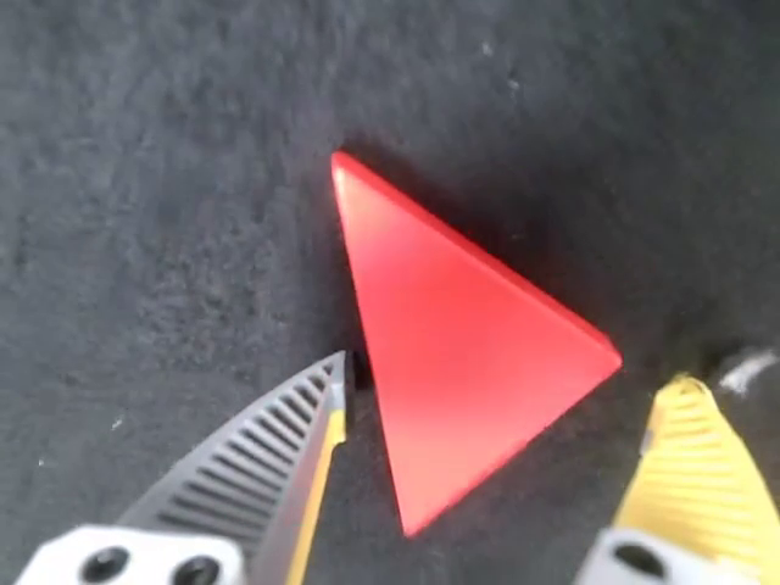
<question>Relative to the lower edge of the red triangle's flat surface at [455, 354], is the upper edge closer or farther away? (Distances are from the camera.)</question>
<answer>Closer.</answer>
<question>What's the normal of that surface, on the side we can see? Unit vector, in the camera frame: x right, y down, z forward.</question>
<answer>(0.03, 0.56, -0.83)</answer>
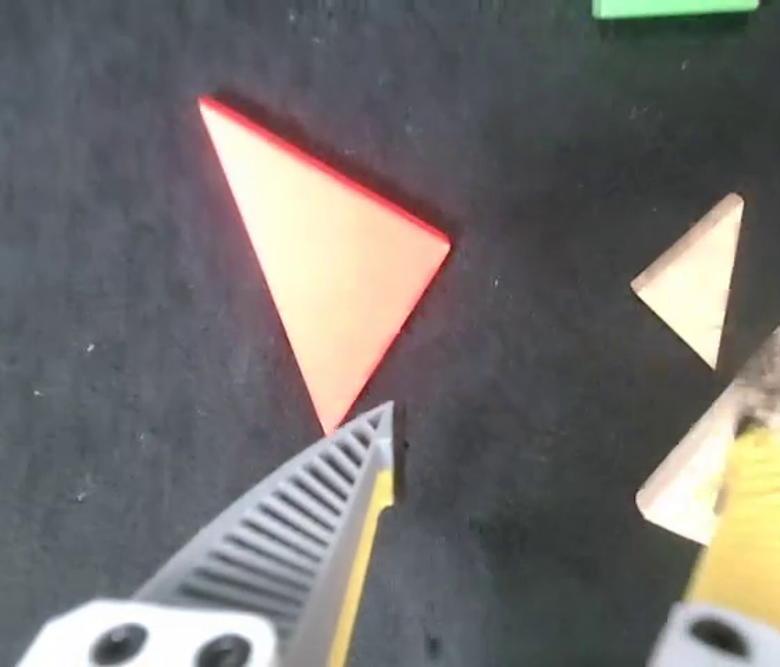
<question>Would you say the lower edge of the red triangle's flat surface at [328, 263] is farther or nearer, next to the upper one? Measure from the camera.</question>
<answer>Farther.</answer>
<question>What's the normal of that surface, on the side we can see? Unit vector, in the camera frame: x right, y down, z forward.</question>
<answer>(-0.07, 0.47, -0.88)</answer>
